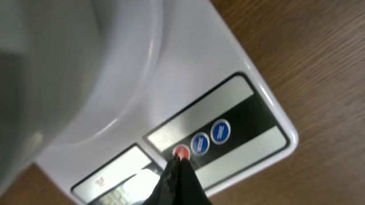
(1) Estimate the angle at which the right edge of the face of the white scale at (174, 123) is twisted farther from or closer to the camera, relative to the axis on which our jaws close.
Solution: closer by 5°
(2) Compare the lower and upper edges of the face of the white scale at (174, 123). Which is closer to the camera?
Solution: upper
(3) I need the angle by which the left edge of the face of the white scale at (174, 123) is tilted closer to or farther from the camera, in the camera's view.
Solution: farther by 8°
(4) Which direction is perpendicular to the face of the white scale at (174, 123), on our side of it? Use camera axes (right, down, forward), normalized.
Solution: x=-0.09, y=0.32, z=-0.94
